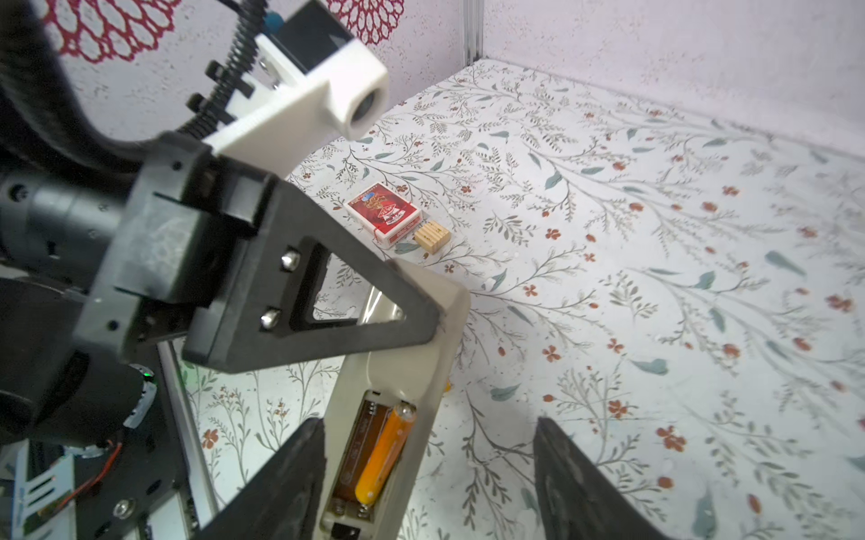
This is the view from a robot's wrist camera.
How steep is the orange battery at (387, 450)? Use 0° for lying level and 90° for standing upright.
28 degrees.

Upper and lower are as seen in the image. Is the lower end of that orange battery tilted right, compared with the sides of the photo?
No.

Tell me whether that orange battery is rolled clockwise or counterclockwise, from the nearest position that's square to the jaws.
Clockwise.

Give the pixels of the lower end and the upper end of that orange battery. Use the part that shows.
(361, 504) and (409, 404)

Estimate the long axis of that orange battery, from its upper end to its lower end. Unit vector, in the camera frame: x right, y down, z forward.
(-0.46, 0.89, -0.03)

